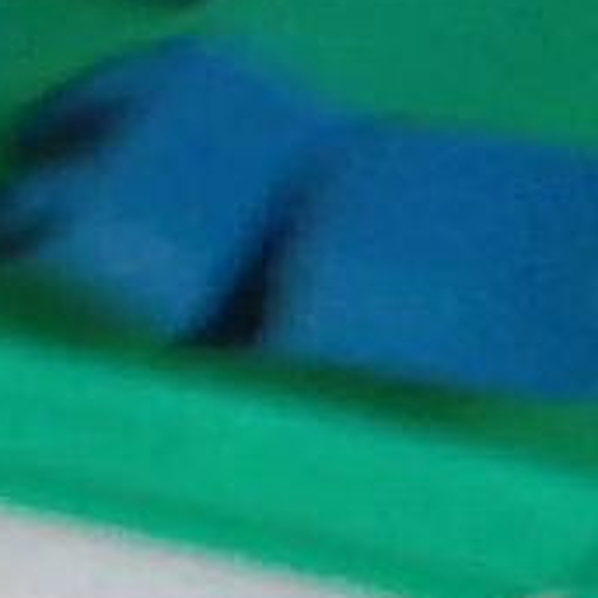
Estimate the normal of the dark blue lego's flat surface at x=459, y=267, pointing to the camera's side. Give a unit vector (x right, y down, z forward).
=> [0.44, 0.03, -0.90]
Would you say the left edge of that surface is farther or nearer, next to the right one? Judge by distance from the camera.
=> Nearer.
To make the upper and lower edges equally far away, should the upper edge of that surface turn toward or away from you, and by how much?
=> Turn it away from me by 1°.
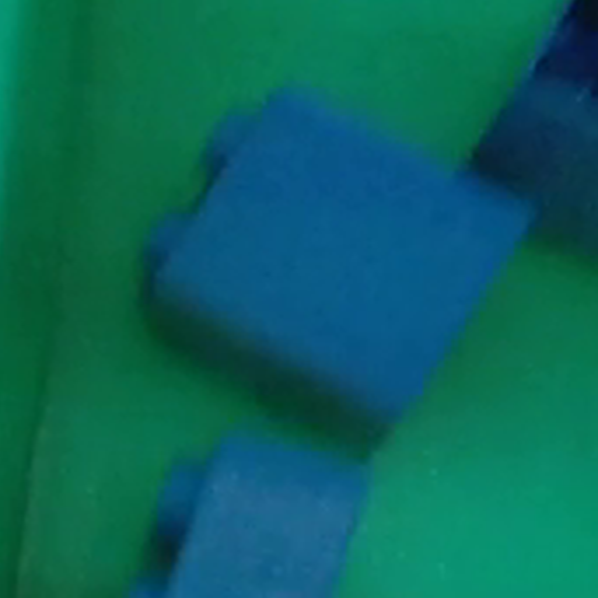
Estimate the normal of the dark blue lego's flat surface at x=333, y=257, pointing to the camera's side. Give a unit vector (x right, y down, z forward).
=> [0.08, -0.27, -0.96]
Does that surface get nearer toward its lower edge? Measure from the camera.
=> Yep.
